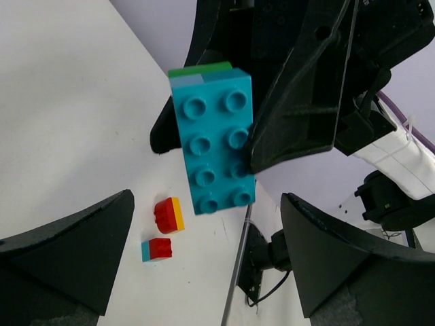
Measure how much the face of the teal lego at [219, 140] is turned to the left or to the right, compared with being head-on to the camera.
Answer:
6° to the right.
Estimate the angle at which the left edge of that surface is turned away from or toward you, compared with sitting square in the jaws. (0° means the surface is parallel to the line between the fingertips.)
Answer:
6° toward me.
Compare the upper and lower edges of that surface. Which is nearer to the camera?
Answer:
The upper edge.
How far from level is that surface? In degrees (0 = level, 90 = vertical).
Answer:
69°.
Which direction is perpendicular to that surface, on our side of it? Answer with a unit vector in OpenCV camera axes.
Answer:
(0.10, 0.41, -0.91)
